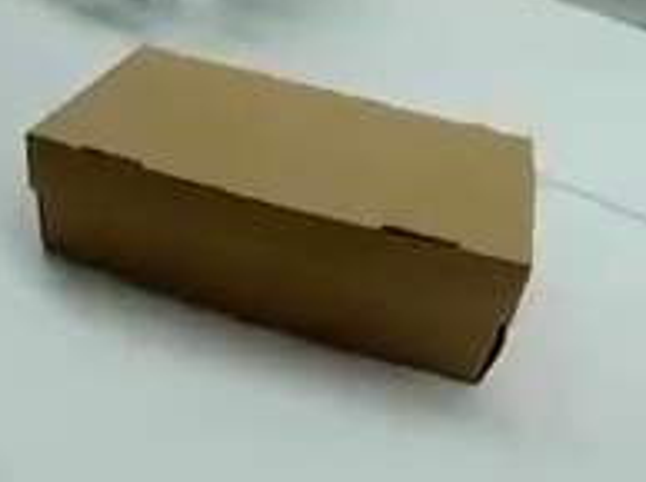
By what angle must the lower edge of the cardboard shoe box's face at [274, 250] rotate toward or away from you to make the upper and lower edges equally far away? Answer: Turn it toward me by 38°.
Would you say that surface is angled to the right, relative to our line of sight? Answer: No.
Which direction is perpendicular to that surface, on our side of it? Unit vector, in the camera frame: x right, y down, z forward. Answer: (-0.26, 0.57, -0.78)
